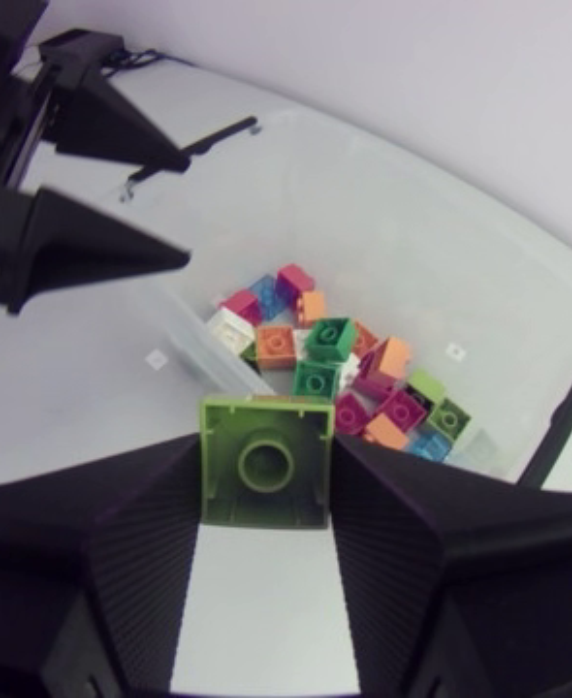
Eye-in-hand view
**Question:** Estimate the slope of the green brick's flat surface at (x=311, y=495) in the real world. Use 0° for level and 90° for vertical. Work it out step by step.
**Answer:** Normal (right, down, forward): (0.02, -0.01, -1.00)
Up: (0.03, -0.51, -0.86)
Result: 30 deg

